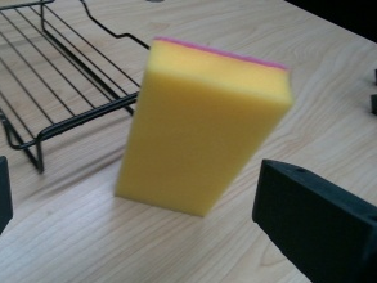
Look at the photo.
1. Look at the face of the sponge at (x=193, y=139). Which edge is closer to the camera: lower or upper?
Upper.
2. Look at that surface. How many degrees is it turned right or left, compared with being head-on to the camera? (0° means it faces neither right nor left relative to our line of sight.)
1 degree left.
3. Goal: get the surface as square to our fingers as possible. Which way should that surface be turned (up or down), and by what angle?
Turn it 31 degrees up.
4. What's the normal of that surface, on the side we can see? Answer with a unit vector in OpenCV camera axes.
[-0.03, 0.69, -0.72]
